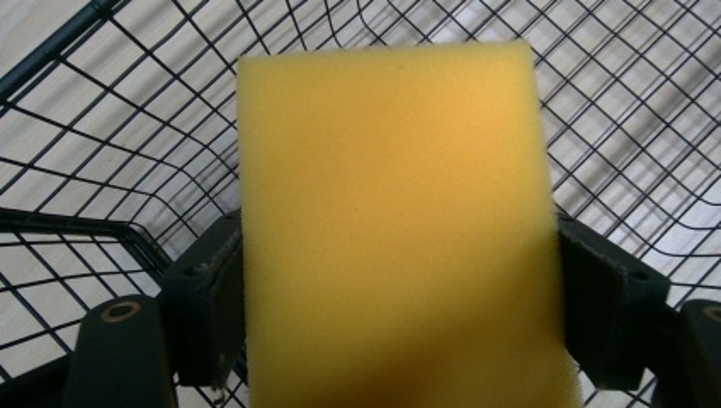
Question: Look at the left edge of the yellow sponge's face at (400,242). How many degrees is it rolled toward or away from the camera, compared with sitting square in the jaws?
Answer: 2° toward the camera

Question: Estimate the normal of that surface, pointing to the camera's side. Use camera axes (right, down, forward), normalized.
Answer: [0.03, -0.08, -1.00]

